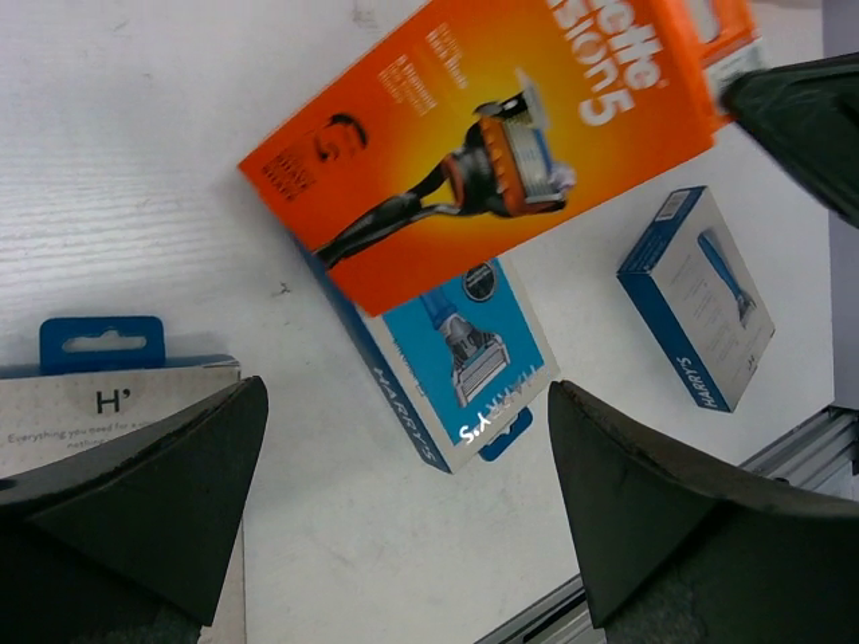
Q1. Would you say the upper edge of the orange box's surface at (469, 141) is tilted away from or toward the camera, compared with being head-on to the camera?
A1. toward

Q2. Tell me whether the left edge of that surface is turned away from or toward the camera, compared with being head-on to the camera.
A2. away

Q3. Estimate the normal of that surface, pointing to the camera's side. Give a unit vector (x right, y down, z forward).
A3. (-0.23, 0.59, -0.77)

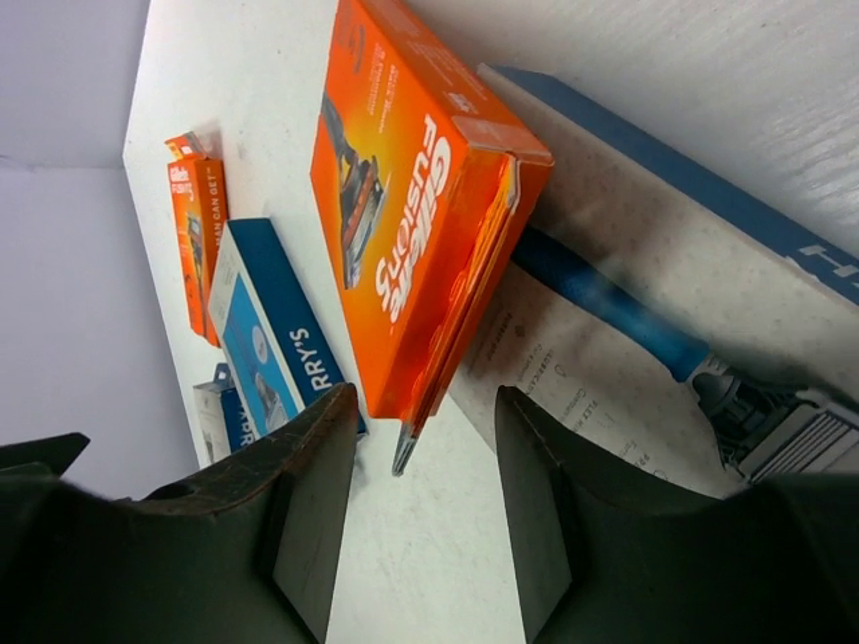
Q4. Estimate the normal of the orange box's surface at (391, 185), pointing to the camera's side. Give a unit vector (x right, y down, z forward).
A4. (-0.91, -0.02, -0.41)

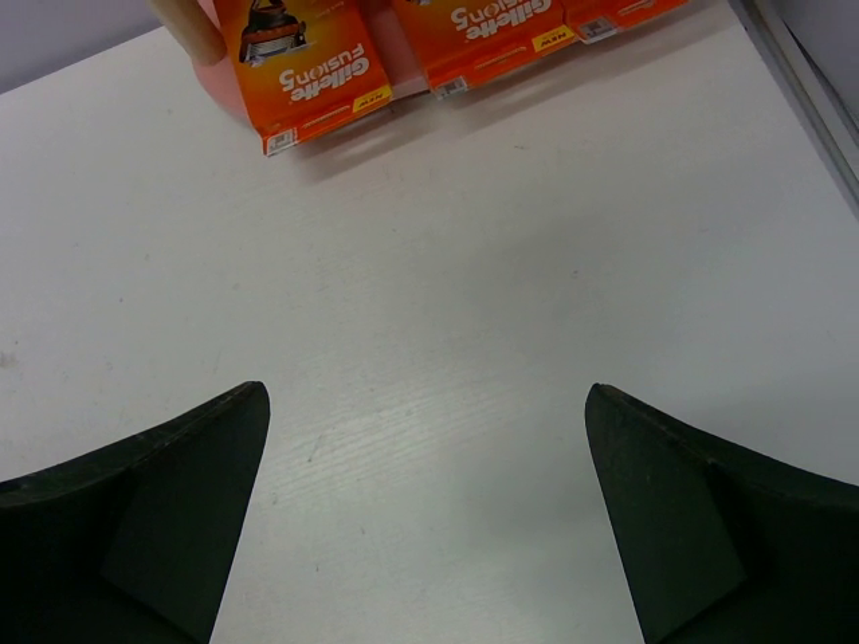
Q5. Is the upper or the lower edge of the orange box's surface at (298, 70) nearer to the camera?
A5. lower

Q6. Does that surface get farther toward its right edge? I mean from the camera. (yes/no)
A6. no

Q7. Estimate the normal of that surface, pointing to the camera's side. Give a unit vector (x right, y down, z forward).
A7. (-0.17, -0.22, -0.96)

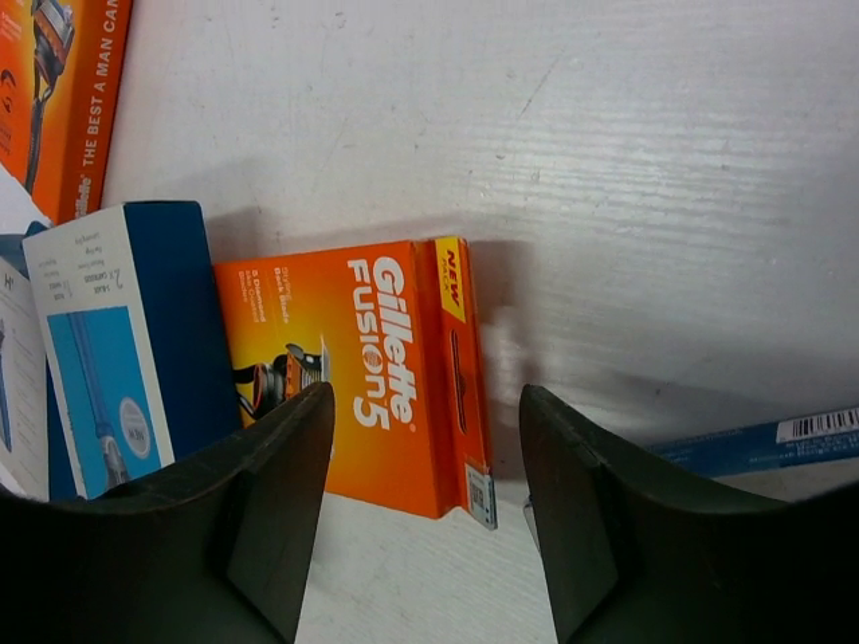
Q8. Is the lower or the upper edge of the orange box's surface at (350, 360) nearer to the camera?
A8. upper

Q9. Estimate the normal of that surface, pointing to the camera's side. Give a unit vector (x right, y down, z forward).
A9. (-0.56, 0.18, -0.81)

